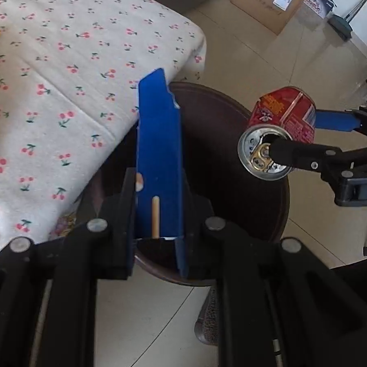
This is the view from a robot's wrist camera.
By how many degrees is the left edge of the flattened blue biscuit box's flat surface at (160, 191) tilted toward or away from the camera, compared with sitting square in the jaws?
away by 20 deg
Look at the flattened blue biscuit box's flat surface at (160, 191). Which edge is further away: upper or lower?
upper
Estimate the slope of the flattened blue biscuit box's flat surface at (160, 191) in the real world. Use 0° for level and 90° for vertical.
35 deg
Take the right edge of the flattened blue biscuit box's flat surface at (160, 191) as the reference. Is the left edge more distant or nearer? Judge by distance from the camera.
more distant
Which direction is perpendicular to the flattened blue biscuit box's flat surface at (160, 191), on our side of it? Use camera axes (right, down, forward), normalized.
[-0.23, -0.36, -0.90]
